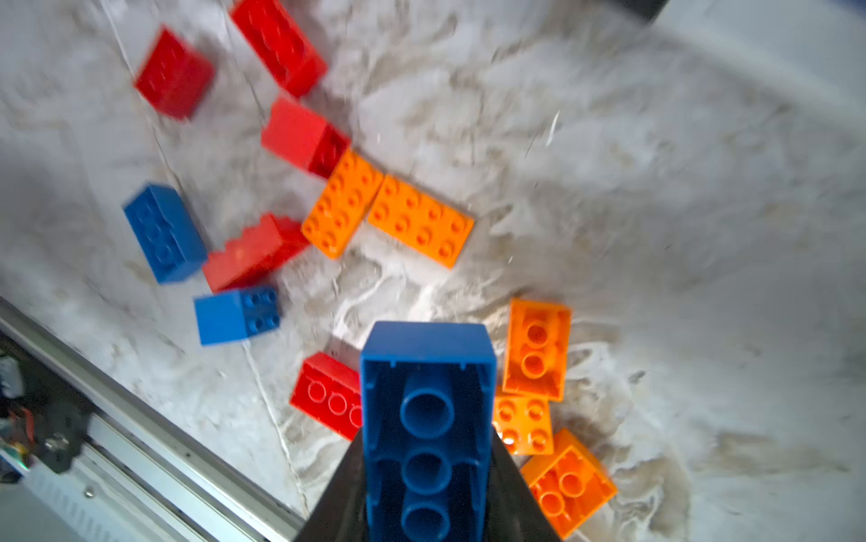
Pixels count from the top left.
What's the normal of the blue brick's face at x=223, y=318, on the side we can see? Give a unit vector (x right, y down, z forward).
(-0.20, 0.05, -0.98)
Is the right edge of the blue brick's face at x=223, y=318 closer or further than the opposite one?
Closer.
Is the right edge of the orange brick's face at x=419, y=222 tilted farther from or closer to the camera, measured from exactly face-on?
Closer to the camera.
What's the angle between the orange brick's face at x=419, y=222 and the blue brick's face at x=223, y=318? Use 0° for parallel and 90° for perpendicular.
2°.
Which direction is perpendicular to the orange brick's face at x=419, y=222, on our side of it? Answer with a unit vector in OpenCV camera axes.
(-0.19, 0.02, -0.98)
